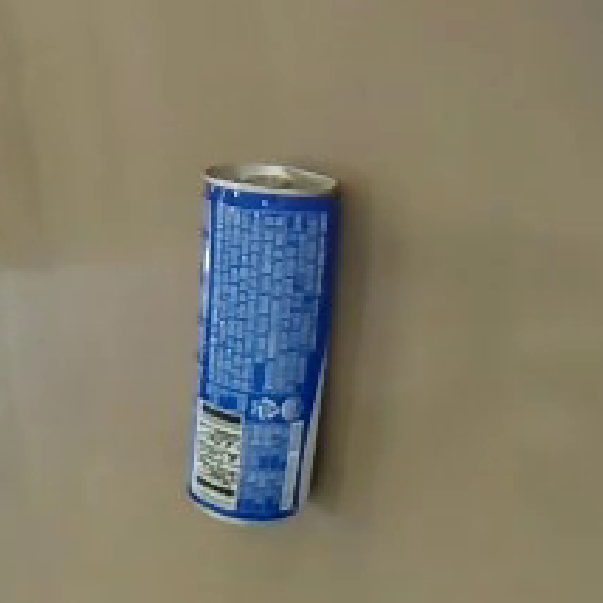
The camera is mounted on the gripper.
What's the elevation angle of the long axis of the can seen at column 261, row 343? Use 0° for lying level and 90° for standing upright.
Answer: 0 degrees
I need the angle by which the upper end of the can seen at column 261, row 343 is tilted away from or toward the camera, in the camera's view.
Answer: 17 degrees toward
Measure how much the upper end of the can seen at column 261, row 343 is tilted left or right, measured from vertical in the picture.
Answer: 3 degrees right
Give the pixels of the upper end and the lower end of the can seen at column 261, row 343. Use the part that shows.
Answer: column 265, row 164 and column 247, row 522
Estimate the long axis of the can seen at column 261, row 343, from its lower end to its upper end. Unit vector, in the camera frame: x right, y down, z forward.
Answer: [0.07, -0.97, -0.25]
